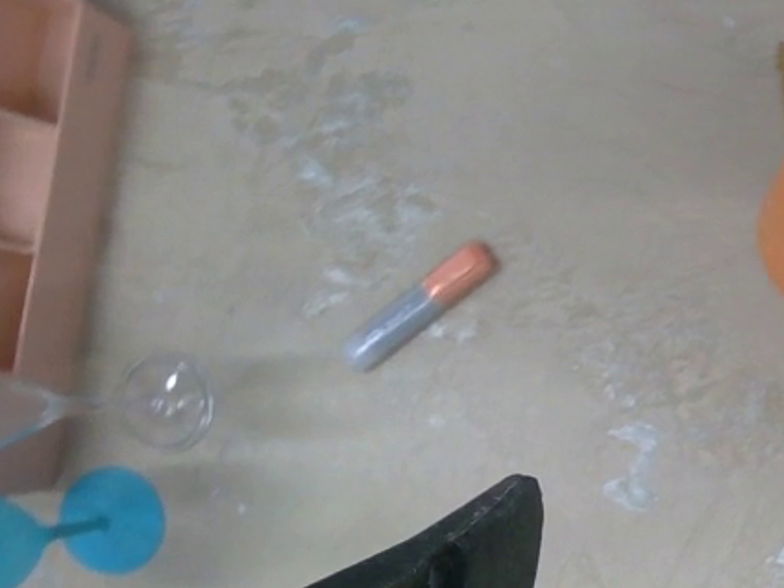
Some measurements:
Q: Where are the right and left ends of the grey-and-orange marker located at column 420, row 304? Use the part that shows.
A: column 488, row 248 and column 349, row 362
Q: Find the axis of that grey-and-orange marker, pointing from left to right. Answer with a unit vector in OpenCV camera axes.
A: x=0.71, y=-0.63, z=-0.32
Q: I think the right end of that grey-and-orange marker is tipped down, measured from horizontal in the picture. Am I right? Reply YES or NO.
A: NO
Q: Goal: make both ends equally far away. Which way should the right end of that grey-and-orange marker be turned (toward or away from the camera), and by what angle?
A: turn it 18° away from the camera
